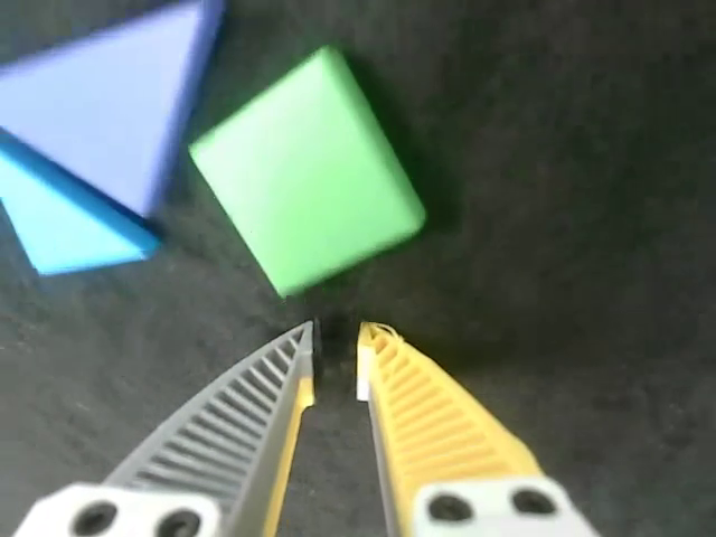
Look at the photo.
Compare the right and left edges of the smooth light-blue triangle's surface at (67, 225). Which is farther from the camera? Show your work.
Normal (right, down, forward): (-0.29, 0.39, -0.87)
Result: Left
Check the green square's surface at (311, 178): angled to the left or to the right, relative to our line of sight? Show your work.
Normal (right, down, forward): (-0.26, 0.39, -0.88)
Result: Left
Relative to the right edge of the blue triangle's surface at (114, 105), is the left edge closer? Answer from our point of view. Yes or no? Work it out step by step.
Normal (right, down, forward): (-0.28, 0.38, -0.88)
Result: No
